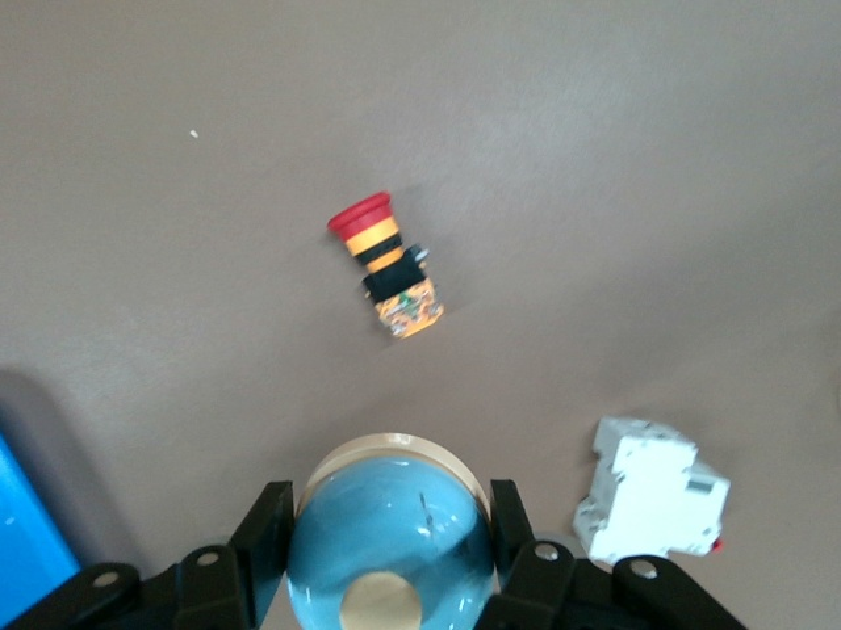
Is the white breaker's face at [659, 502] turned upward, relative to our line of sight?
No.
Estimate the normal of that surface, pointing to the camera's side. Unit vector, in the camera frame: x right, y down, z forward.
(-0.02, 0.10, -0.99)
